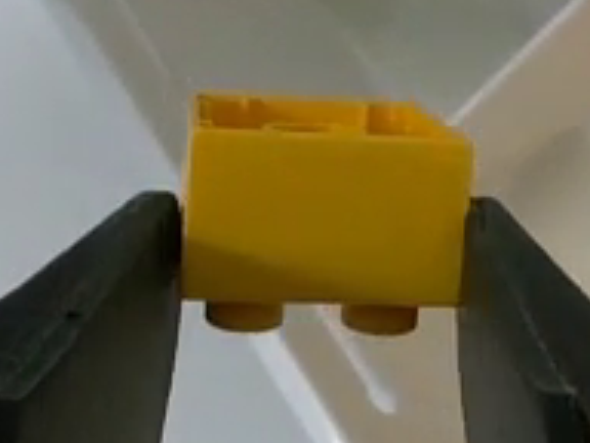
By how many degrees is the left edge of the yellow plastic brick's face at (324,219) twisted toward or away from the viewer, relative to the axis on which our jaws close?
6° toward
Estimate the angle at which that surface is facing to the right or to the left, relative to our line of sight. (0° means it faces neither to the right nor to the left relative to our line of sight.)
4° right
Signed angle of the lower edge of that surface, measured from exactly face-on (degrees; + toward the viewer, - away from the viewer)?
-11
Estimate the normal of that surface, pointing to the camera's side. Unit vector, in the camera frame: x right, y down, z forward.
x=0.05, y=0.19, z=-0.98
